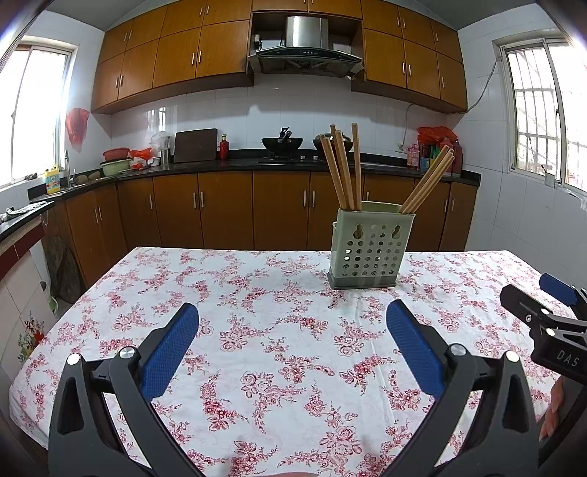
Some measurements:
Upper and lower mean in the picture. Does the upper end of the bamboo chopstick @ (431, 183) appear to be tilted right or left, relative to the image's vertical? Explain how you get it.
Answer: Ends: upper (453, 151); lower (407, 214)
Result: right
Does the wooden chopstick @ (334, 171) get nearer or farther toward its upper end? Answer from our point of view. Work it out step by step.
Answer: Ends: upper (322, 134); lower (344, 210)
Axis, lower to upper (right, down, forward): [-0.34, -0.70, -0.63]
Result: nearer
